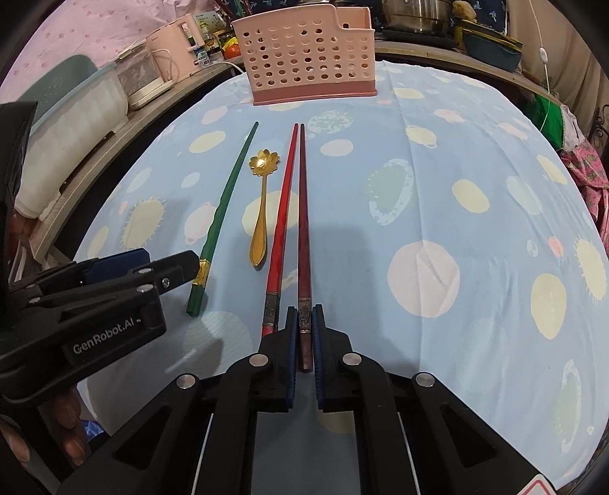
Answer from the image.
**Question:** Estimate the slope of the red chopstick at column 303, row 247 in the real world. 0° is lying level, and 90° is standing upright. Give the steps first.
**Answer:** Ends: lower column 305, row 372; upper column 302, row 123
Axis, upper to lower (right, down, forward): x=0.01, y=0.81, z=-0.59
Up: x=-0.17, y=-0.54, z=-0.82
Result: 2 deg

